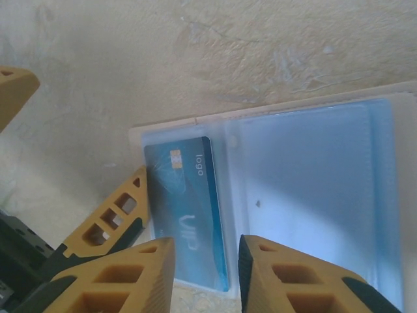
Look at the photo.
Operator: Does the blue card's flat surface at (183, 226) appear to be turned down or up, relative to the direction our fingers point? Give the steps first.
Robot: Normal (right, down, forward): x=-0.55, y=0.21, z=-0.81
Fingers: x=0.01, y=-0.46, z=0.89
Result: up
